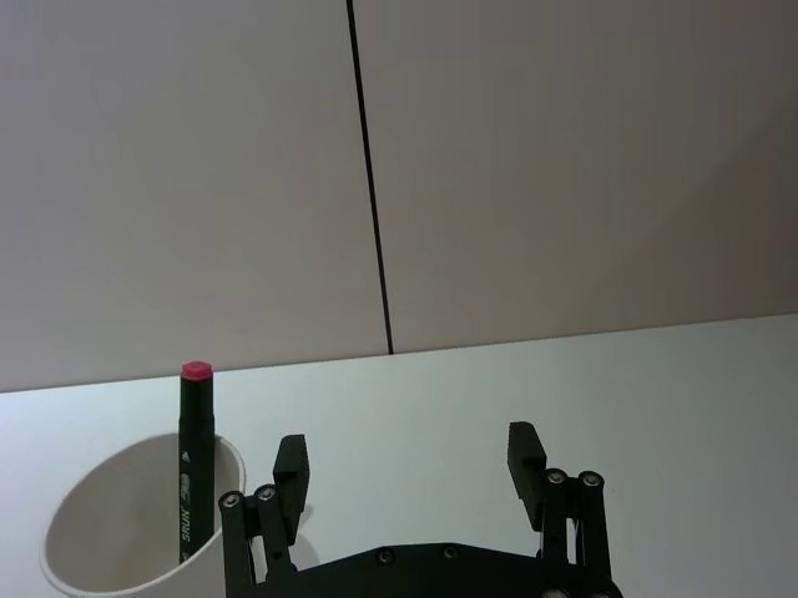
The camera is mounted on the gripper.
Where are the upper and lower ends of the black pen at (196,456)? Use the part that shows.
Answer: (196,362) and (196,559)
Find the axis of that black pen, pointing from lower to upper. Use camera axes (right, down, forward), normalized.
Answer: x=0.12, y=-0.96, z=-0.27
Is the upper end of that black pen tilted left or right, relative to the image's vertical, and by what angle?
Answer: 0 degrees.
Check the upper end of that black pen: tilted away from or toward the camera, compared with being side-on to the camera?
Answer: Toward.
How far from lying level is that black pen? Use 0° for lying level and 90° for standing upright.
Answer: 68 degrees.
